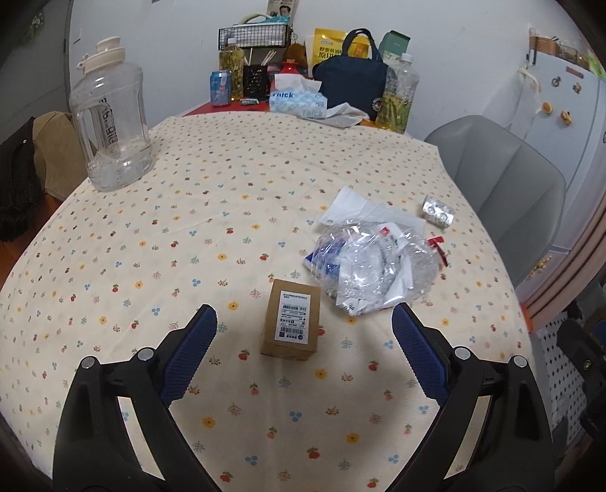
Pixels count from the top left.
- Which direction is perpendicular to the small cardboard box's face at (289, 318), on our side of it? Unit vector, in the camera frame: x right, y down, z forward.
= (0.17, -0.64, -0.75)
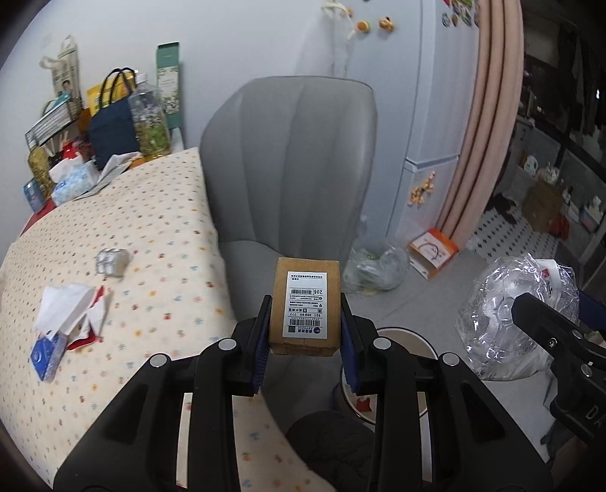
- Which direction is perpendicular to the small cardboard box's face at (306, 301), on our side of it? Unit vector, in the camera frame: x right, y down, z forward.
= (0.04, -0.59, -0.81)
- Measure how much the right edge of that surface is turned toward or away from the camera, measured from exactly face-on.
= away by 3°
